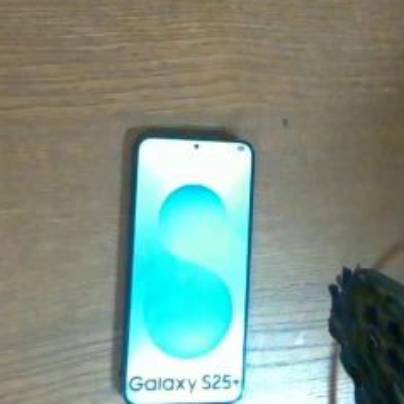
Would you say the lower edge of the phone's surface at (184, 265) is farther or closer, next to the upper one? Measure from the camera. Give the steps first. Normal (right, down, forward): [0.36, 0.11, -0.93]
Result: Farther.
